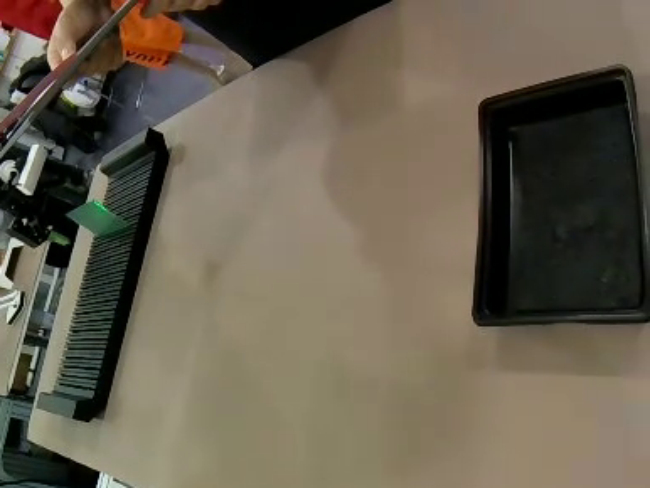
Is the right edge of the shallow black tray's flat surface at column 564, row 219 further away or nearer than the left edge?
Nearer

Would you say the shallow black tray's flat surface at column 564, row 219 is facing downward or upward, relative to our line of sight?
Up

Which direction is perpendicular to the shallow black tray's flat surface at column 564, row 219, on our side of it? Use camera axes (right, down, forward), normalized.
x=-0.71, y=-0.38, z=-0.60

